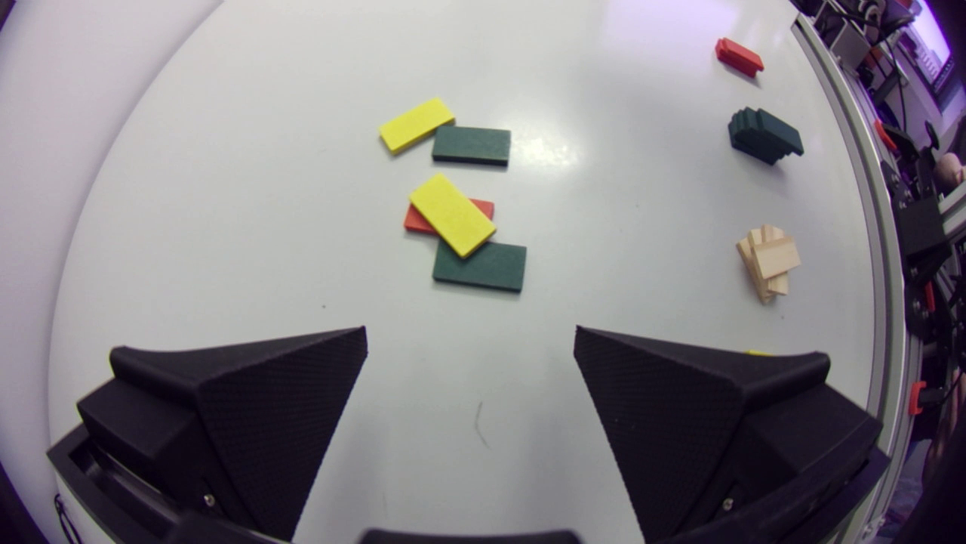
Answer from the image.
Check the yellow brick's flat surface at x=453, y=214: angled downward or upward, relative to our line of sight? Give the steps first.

Normal (right, down, forward): x=-0.01, y=-0.26, z=-0.96
Result: Up

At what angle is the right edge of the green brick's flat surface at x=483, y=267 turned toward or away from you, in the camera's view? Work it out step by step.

Normal (right, down, forward): x=-0.01, y=-0.25, z=-0.97
Result: 0 deg

